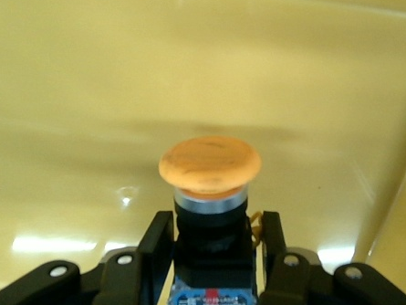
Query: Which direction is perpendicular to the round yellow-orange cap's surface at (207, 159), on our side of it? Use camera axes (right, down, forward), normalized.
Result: [-0.04, -0.80, -0.60]
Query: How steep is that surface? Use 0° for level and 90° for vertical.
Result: 87°.
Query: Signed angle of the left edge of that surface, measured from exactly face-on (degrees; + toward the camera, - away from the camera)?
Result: -3
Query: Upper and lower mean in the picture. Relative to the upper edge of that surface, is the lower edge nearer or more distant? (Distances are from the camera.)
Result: Nearer.
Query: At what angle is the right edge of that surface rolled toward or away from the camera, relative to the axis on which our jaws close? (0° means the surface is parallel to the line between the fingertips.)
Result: Away by 2°.
